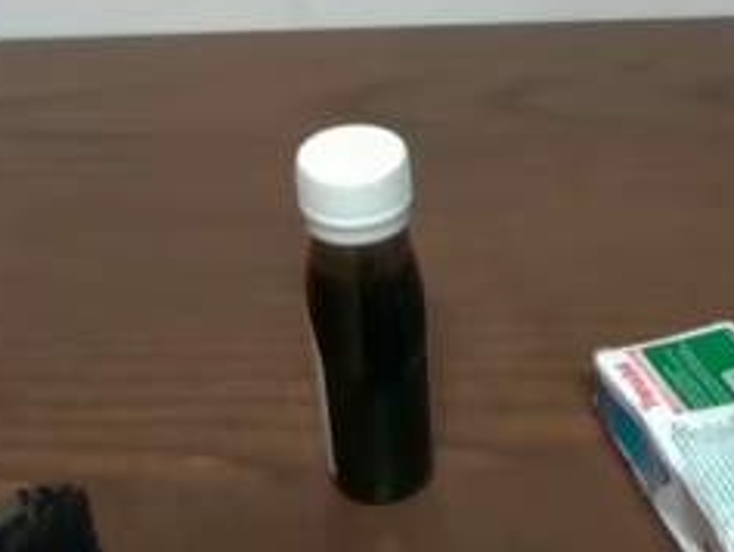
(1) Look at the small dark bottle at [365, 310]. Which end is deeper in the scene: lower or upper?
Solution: the lower end
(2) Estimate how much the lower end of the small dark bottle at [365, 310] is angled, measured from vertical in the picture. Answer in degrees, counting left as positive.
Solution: -7
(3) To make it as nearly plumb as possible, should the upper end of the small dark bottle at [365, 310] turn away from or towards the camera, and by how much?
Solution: turn it 5° towards the camera
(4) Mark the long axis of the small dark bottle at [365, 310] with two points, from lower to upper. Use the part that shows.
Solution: [388, 502] and [345, 126]
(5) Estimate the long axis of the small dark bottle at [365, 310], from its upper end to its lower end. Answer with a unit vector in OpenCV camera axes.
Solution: (0.10, 0.85, 0.52)
